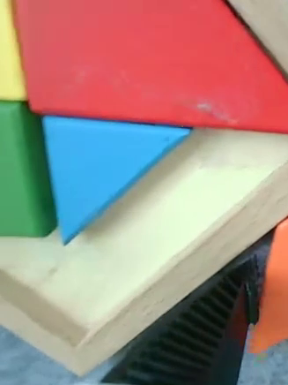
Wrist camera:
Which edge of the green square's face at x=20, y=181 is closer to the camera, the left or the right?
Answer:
The right edge
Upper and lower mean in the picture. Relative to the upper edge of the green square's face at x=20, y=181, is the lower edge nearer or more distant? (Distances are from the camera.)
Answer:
More distant
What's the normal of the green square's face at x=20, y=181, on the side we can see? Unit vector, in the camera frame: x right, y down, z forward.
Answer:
x=-0.32, y=0.38, z=-0.86
